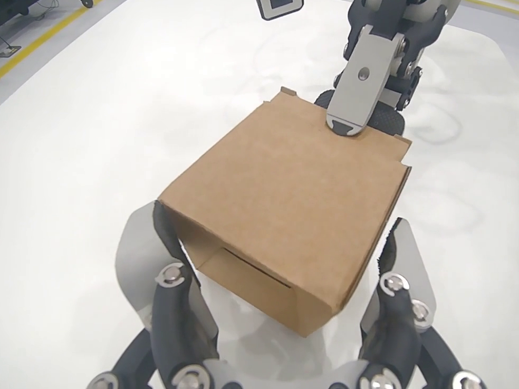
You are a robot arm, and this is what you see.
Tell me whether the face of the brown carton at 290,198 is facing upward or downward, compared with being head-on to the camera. Upward.
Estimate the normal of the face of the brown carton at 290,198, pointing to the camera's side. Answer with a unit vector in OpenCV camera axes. [-0.01, -0.58, -0.81]
